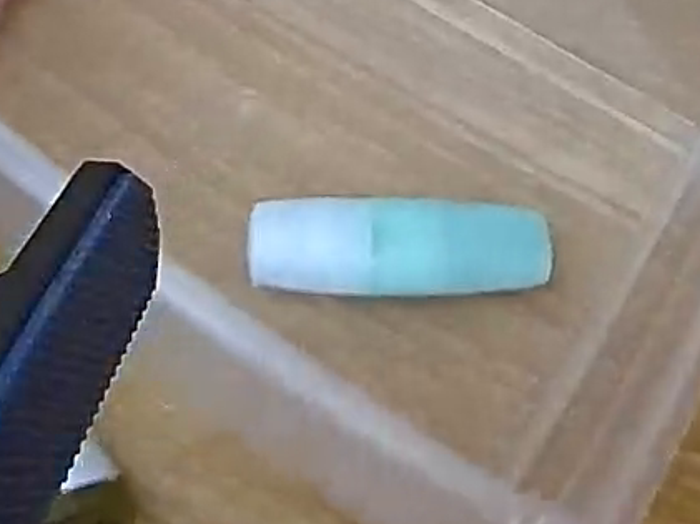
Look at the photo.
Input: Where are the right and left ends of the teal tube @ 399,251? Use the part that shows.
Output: 554,249 and 244,249
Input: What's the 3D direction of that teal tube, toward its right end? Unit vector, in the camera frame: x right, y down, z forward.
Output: (1.00, 0.00, 0.07)
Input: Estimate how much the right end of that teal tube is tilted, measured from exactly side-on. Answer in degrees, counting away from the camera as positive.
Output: 7
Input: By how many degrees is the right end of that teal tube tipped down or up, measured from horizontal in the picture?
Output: 0 deg
